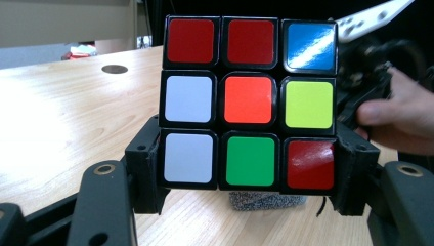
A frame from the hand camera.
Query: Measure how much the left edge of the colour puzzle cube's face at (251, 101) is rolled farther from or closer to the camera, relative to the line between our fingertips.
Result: farther by 3°
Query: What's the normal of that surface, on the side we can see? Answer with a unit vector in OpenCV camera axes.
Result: [-0.05, -0.02, -1.00]
